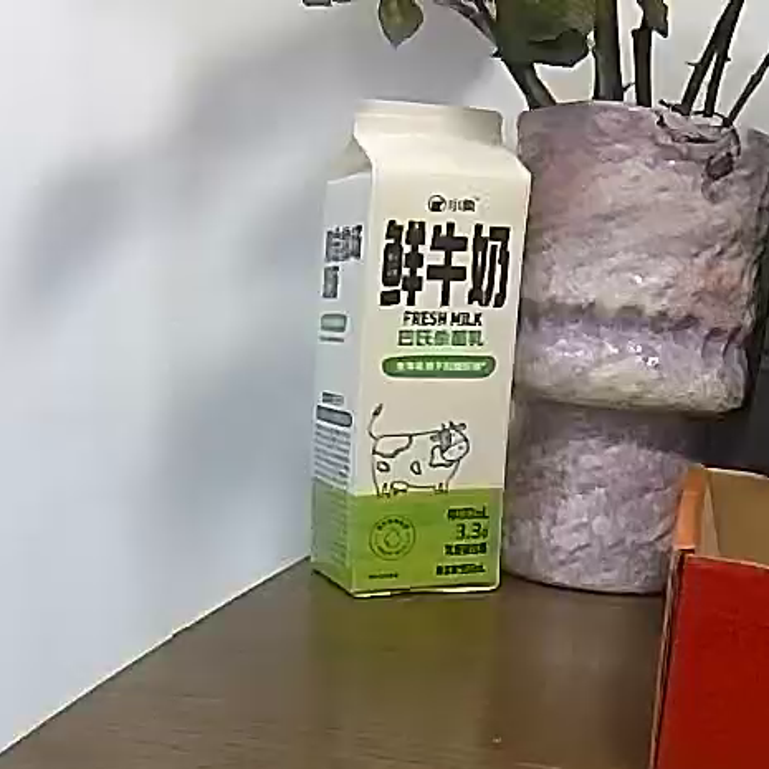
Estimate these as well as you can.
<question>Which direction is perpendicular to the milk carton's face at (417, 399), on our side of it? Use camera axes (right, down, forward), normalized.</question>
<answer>[0.31, 0.07, -0.95]</answer>
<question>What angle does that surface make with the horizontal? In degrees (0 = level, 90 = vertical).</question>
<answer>89°</answer>
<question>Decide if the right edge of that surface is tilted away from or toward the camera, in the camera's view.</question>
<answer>away</answer>
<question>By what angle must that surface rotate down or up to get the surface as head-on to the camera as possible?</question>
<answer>turn it 5° up</answer>
